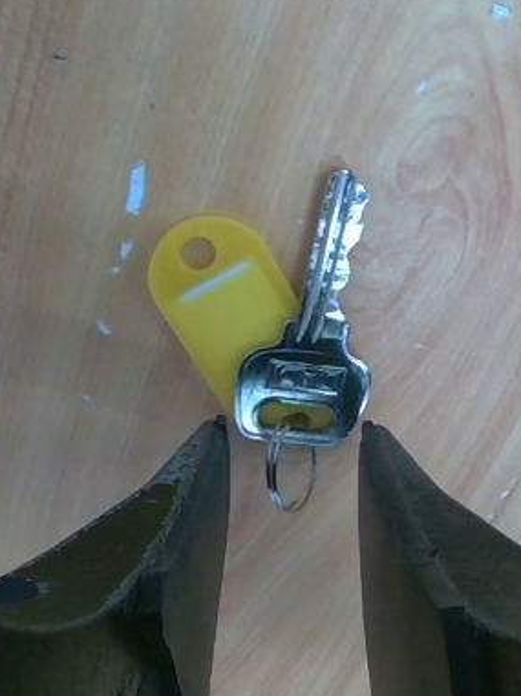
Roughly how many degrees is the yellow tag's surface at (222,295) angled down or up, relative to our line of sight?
20° down

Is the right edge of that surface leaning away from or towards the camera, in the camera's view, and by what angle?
1° away from the camera

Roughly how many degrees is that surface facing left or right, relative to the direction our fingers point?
7° right

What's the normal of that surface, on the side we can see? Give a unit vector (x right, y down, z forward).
(0.07, 0.40, -0.92)

